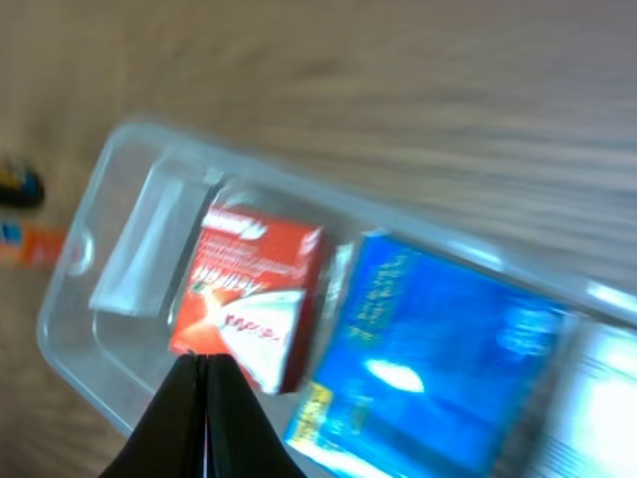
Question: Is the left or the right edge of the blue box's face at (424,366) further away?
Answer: Left

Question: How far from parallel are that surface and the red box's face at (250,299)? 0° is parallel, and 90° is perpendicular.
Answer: 5°

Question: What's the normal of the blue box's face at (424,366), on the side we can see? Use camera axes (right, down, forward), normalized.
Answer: x=-0.32, y=-0.14, z=-0.94

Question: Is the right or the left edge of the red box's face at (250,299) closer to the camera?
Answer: Right

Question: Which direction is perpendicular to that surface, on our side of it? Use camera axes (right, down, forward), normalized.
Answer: x=-0.28, y=-0.06, z=-0.96

